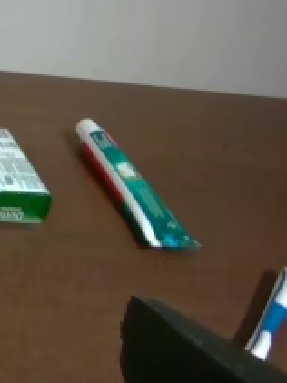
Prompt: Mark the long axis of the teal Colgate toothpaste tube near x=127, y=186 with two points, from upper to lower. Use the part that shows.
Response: x=81, y=121 and x=178, y=257

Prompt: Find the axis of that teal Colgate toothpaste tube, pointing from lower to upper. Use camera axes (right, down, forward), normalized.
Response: [-0.42, -0.65, 0.64]

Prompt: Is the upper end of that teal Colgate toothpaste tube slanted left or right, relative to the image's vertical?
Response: Left

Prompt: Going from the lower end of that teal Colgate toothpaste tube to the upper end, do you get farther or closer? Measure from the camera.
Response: Farther

